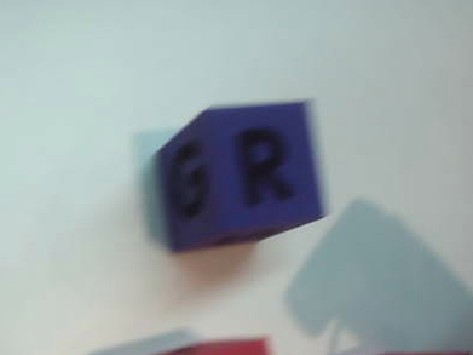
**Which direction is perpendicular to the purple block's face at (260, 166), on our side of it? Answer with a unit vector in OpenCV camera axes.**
[0.50, -0.27, -0.82]

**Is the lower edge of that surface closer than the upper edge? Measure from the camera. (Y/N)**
Y

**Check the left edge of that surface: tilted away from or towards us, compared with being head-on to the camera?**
towards

